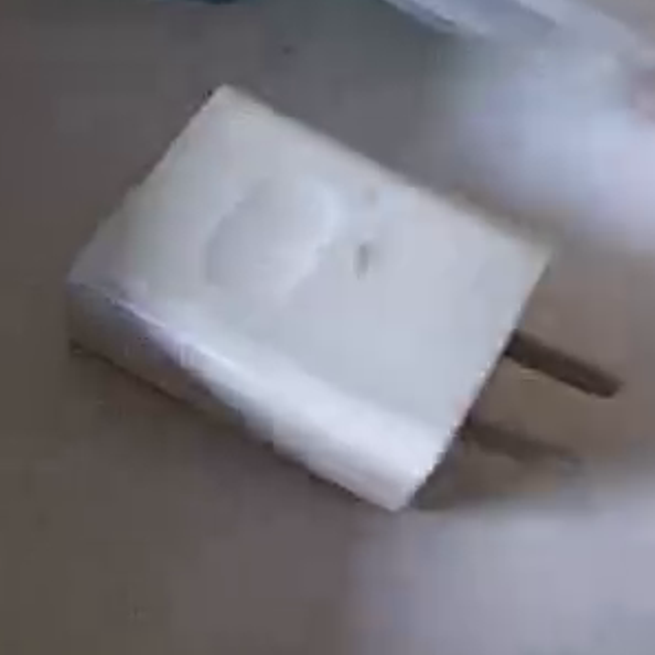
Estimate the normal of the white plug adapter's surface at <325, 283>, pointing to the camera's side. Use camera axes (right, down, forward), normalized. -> (0.14, -0.36, -0.92)
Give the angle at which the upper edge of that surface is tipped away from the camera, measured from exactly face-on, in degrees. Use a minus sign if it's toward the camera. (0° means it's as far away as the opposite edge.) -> 23
